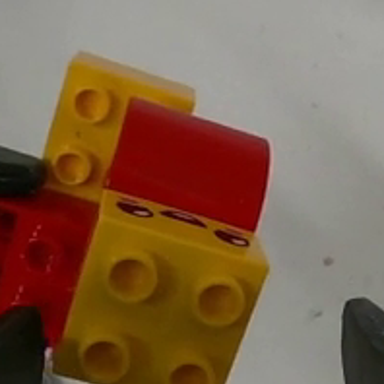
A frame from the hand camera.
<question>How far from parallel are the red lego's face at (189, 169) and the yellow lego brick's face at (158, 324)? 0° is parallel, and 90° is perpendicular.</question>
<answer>25°</answer>
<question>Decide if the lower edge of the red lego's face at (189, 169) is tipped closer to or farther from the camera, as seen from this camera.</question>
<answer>closer</answer>
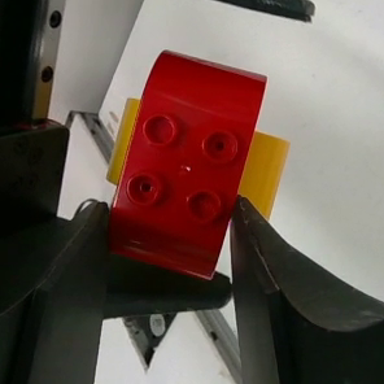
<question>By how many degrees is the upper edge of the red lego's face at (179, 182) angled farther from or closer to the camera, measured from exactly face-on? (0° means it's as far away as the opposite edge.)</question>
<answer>closer by 7°</answer>
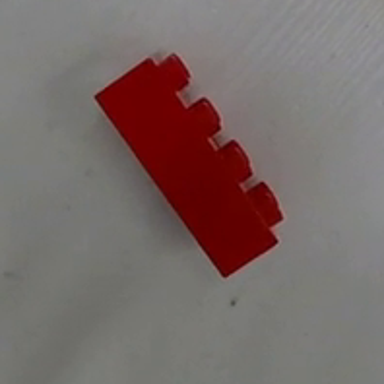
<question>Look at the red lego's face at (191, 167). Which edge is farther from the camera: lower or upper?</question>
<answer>lower</answer>
